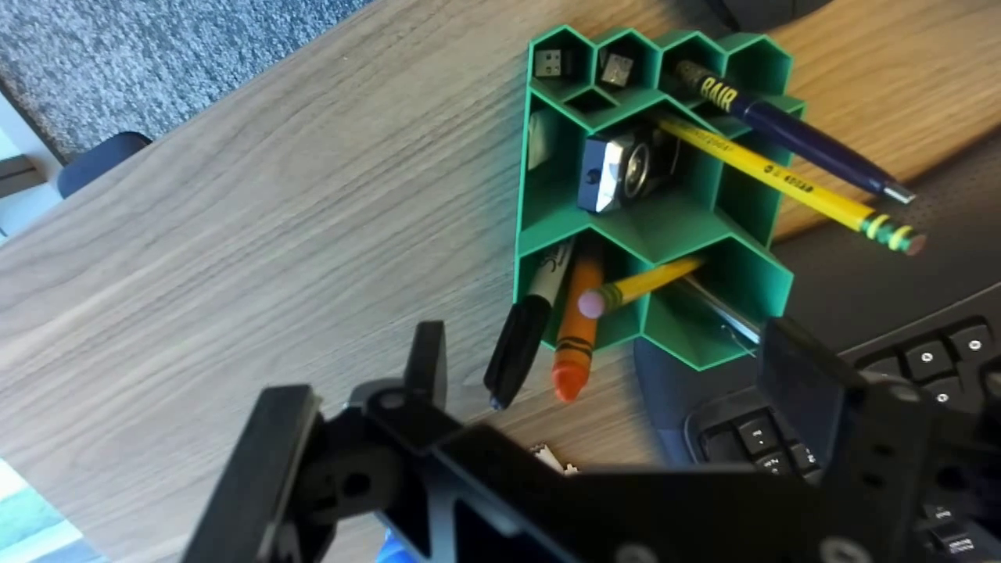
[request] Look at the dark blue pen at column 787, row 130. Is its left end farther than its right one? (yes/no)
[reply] yes
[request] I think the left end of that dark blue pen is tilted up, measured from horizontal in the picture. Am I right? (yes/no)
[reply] yes
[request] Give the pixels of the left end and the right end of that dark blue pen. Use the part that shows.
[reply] column 676, row 66 and column 910, row 201
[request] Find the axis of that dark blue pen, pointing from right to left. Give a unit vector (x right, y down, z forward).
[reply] [-0.38, -0.61, 0.70]
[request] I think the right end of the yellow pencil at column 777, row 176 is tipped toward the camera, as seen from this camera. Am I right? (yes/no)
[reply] yes
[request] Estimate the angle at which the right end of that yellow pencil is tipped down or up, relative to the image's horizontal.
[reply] down by 27 degrees
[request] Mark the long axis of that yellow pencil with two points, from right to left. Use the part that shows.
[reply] column 921, row 248 and column 652, row 114
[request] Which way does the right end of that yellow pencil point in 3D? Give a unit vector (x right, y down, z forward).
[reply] [0.39, 0.52, -0.76]
